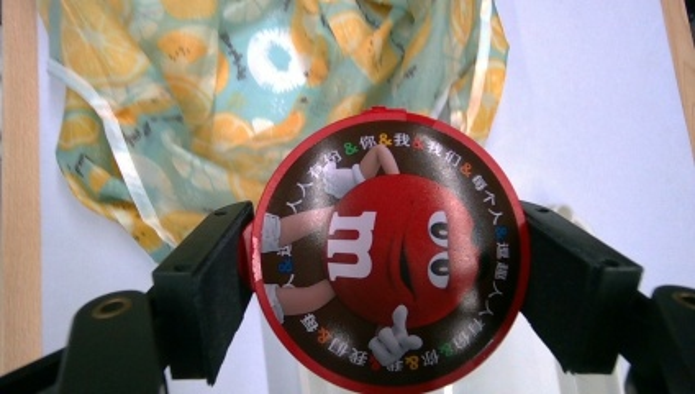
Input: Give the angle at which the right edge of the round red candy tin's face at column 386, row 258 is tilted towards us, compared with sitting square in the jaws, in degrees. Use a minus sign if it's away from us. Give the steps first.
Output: Normal (right, down, forward): (0.02, 0.02, -1.00)
Line between the fingertips: (1.00, 0.01, 0.01)
Result: -1
